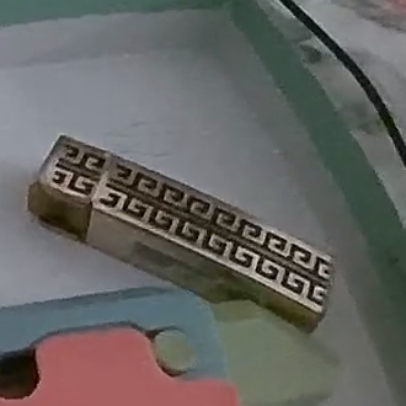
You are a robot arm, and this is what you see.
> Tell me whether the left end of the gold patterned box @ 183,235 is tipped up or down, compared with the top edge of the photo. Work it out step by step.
Ends: left 34,174; right 327,304
Result: up
